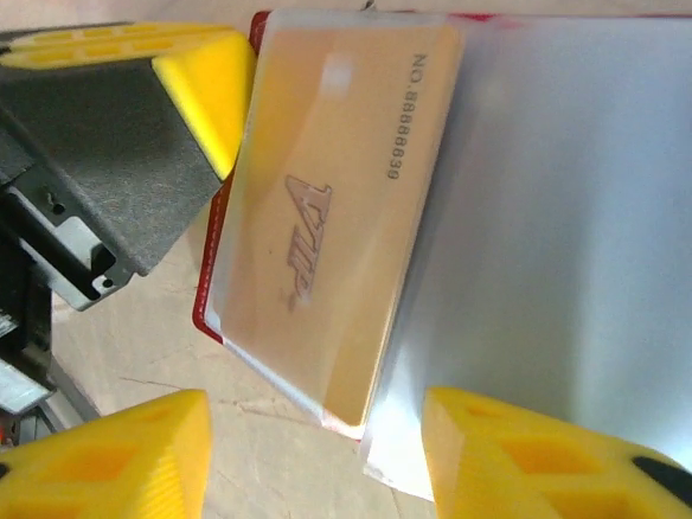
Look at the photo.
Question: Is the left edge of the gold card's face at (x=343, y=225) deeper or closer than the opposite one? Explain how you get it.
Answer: Normal (right, down, forward): (-0.64, 0.05, -0.77)
Result: Deeper.

